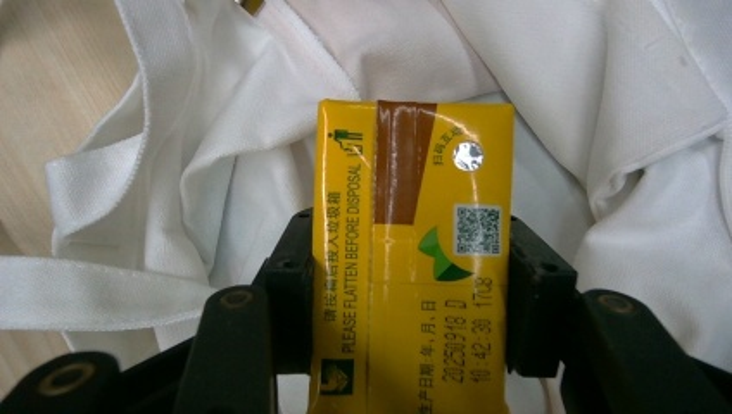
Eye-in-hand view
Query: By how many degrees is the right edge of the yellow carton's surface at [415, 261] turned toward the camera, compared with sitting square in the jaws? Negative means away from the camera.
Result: 2
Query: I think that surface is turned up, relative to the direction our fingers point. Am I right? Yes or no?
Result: Yes
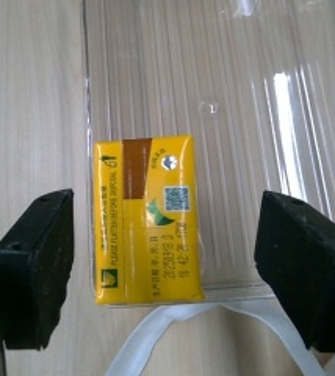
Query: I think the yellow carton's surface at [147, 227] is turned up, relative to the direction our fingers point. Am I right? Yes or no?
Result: Yes
